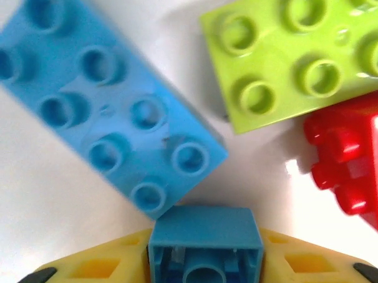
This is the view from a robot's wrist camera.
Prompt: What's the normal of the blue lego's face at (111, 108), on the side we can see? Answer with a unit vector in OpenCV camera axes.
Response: [-0.05, 0.23, -0.97]

